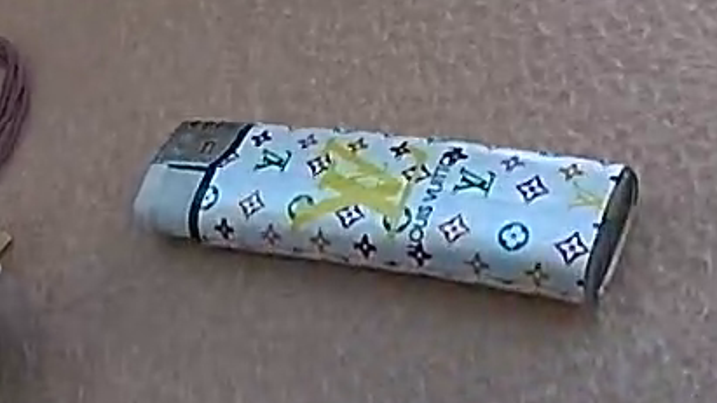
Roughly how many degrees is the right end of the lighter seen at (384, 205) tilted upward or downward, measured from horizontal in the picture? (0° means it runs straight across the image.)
downward by 8 deg
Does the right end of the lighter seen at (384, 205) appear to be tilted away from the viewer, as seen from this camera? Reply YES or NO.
NO
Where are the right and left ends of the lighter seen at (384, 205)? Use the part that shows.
(629, 248) and (138, 178)
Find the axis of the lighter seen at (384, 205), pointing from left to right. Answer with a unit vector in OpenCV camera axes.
(0.85, 0.13, -0.51)
